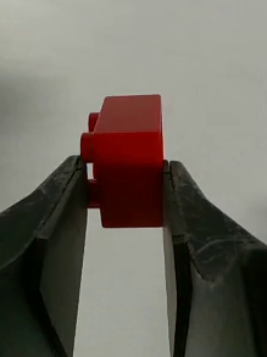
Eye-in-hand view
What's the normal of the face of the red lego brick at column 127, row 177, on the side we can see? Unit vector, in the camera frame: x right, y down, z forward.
(-0.03, 0.44, -0.90)
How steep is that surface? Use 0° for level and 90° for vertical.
34 degrees
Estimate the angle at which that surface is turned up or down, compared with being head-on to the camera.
Down by 26 degrees
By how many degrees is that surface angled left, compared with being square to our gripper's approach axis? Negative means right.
0
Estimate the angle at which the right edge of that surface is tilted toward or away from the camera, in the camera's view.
Toward the camera by 3 degrees
